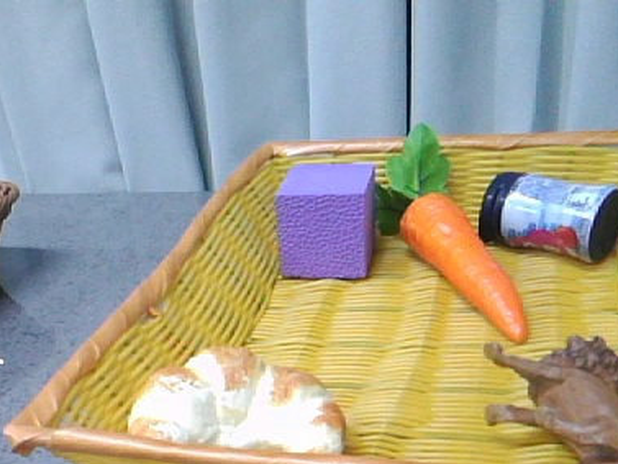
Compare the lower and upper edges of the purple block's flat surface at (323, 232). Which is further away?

Lower

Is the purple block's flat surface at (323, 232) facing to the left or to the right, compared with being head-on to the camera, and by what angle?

Left by 9 degrees

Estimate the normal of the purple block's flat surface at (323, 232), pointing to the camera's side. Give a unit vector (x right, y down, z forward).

(-0.15, 0.41, -0.90)

